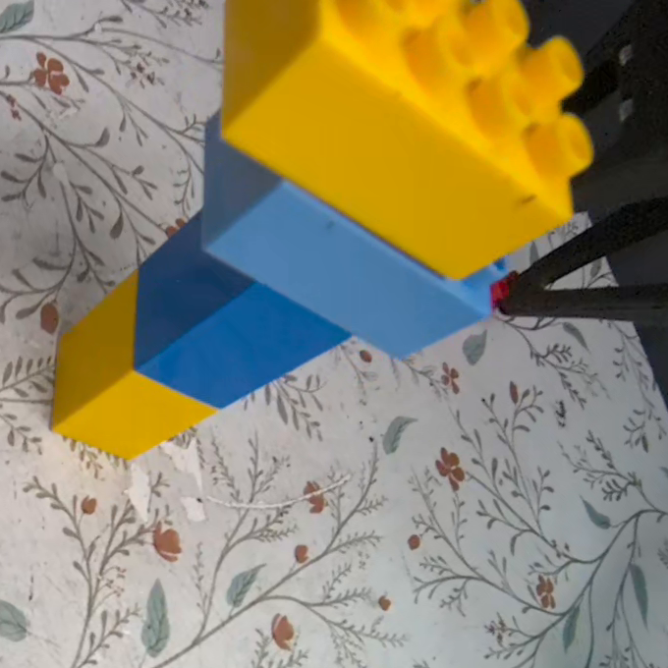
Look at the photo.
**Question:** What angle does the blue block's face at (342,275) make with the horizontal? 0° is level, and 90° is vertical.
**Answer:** 89°

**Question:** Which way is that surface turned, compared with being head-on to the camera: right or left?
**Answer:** Right

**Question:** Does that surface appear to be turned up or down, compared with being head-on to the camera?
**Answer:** Down

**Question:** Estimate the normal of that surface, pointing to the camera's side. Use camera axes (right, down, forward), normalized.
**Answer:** x=0.08, y=0.82, z=-0.57

